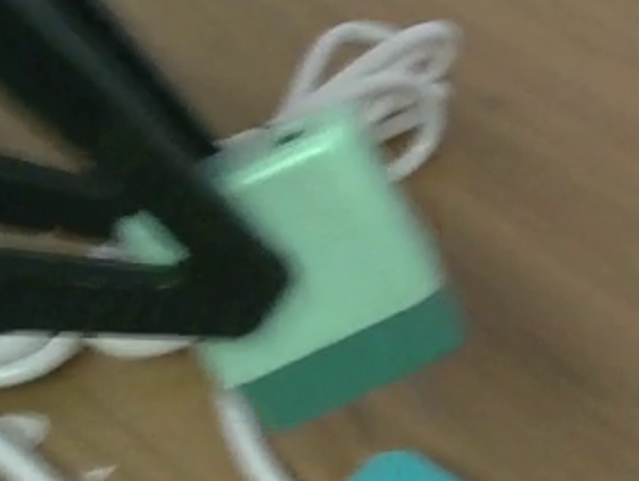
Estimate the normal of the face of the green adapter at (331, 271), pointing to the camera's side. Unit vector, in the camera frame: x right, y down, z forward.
[0.00, 0.30, -0.95]
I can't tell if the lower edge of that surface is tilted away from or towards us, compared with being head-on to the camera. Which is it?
away
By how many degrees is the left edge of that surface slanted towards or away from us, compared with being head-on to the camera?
1 degree towards
